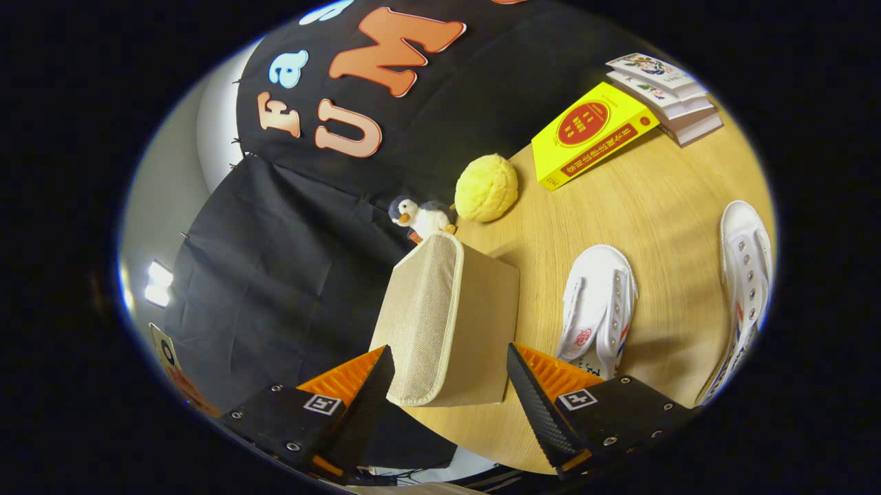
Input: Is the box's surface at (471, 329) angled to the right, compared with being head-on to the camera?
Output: yes
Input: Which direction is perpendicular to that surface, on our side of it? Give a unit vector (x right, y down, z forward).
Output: [0.52, -0.37, -0.77]
